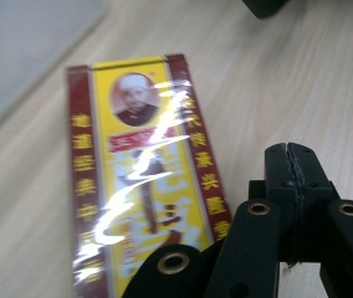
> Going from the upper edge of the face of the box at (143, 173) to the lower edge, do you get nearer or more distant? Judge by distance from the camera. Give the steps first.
Normal (right, down, forward): (-0.10, -0.48, -0.87)
Result: nearer
